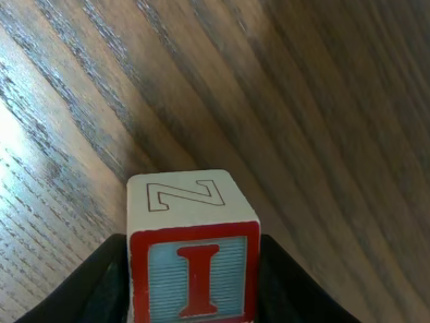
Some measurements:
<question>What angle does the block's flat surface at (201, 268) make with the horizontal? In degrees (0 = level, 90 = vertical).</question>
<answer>4 deg</answer>
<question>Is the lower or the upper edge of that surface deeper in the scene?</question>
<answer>the lower edge</answer>
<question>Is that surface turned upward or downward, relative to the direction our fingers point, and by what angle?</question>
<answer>14 deg upward</answer>
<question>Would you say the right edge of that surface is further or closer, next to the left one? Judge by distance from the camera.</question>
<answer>further</answer>
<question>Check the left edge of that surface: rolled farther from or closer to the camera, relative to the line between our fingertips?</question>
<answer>closer to the camera</answer>
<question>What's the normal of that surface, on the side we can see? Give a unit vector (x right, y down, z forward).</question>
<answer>(0.21, 0.30, -0.93)</answer>
